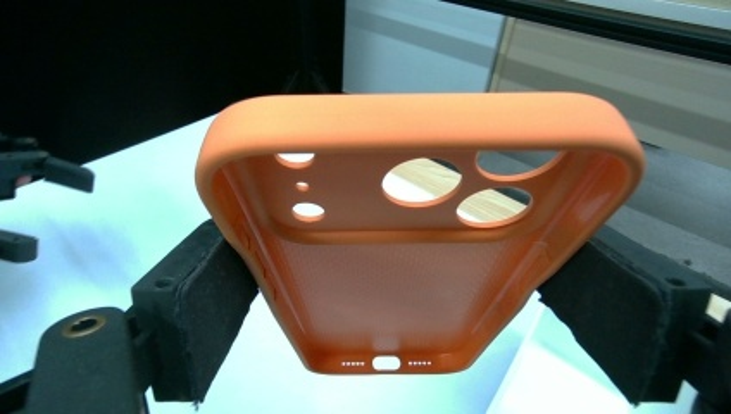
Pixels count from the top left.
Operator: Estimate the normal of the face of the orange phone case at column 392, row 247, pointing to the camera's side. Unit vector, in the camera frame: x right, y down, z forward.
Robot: (-0.01, 0.78, -0.63)
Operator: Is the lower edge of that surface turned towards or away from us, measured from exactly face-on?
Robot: away
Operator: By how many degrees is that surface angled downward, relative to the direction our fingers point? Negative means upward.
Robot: 33
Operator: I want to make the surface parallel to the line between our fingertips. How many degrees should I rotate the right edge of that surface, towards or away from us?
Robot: turn it 1° away from us
